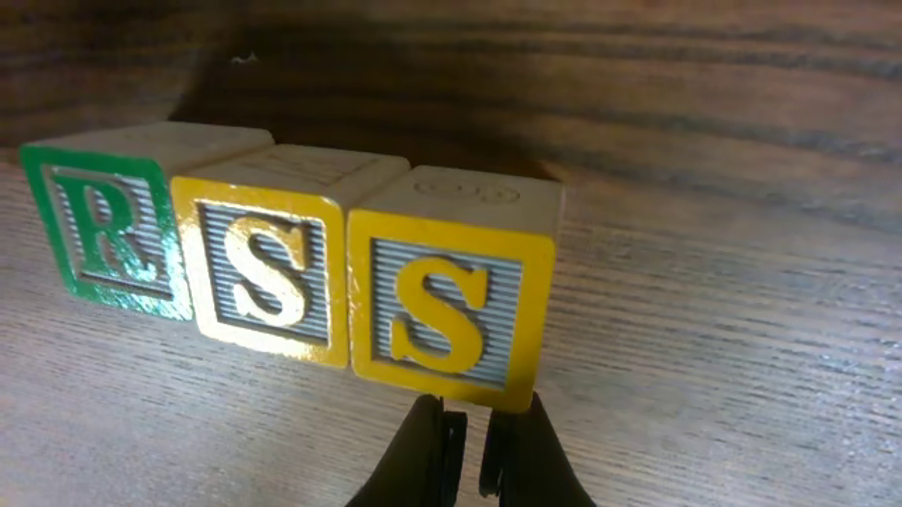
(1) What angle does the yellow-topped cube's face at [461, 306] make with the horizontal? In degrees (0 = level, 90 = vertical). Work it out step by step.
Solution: Normal (right, down, forward): (-0.24, 0.38, -0.89)
Up: (-0.25, 0.38, -0.89)
Result: 1 degree
